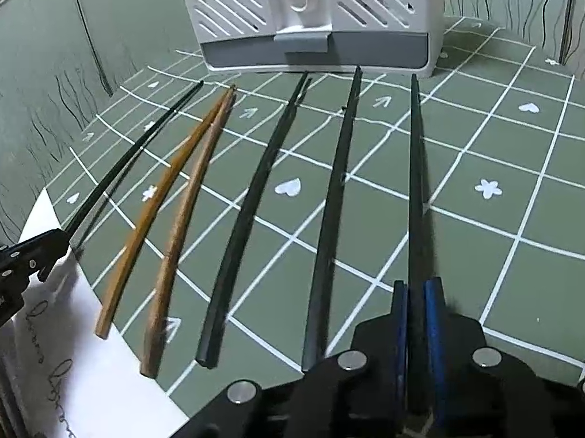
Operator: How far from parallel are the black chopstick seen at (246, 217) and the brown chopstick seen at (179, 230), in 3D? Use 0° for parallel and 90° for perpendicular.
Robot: 8°
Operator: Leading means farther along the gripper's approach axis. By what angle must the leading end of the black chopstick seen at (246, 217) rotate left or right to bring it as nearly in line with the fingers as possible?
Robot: turn it right by 1°
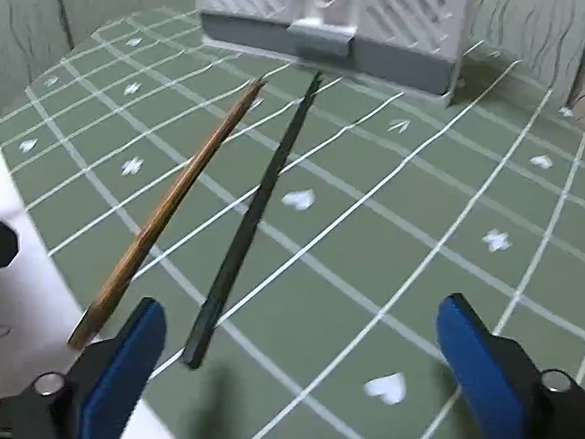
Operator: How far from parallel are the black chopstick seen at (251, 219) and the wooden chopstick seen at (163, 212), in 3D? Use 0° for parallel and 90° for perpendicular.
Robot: 3°
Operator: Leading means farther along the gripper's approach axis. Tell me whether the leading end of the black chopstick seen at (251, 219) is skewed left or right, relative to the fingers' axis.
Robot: right
